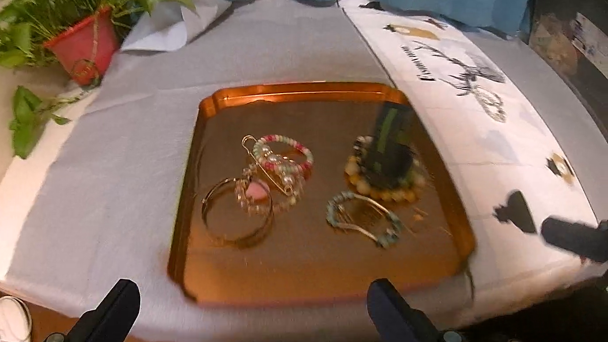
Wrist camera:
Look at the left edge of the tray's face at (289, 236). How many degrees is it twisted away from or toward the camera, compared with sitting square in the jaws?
9 degrees away from the camera.

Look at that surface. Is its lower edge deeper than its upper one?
No.

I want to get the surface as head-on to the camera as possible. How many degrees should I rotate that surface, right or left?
Turn it 2 degrees right.

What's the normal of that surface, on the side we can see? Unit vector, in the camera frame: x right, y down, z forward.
[0.00, -0.64, -0.77]

